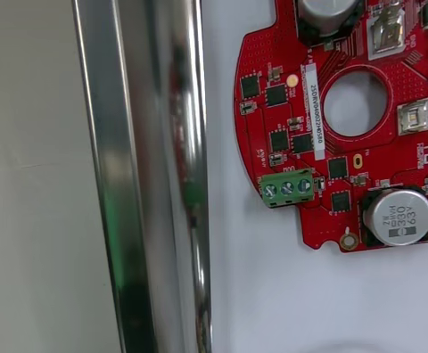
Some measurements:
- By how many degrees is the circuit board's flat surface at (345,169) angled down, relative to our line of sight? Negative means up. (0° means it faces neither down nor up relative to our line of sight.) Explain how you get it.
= Normal (right, down, forward): [-0.21, 0.01, -0.98]
Result: 0
